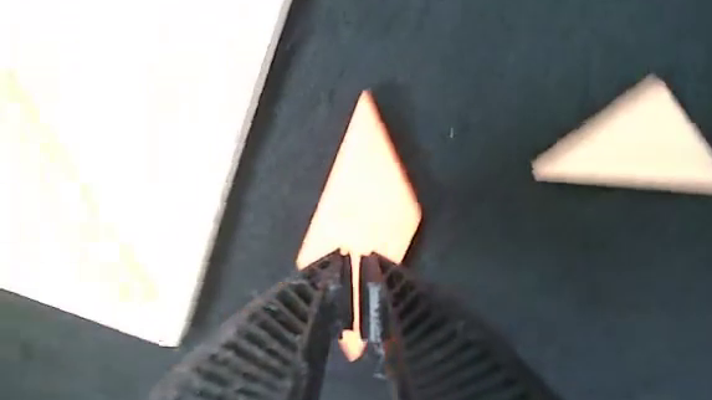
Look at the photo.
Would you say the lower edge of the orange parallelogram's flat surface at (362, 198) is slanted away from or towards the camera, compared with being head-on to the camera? away from the camera
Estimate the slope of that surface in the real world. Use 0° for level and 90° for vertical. 2°
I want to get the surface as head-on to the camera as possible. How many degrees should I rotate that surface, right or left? turn it right by 4°
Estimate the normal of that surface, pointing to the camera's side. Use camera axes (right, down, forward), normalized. (-0.08, 0.35, -0.93)
